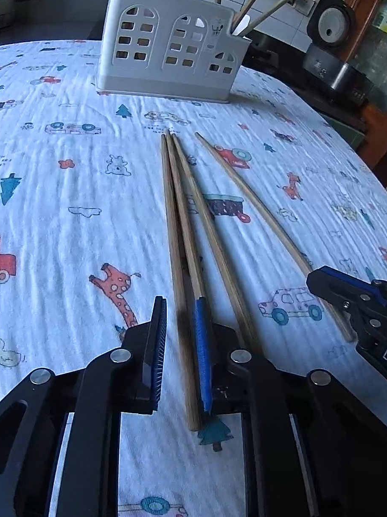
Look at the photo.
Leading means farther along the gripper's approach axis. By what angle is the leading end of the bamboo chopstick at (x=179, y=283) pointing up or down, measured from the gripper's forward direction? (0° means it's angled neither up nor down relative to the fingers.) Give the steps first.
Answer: Ends: upper (x=164, y=134); lower (x=195, y=430)
Axis, lower to upper (right, down, forward): x=-0.12, y=-0.85, z=0.51
Fingers: x=-0.06, y=-0.33, z=0.94
Result: 39° up
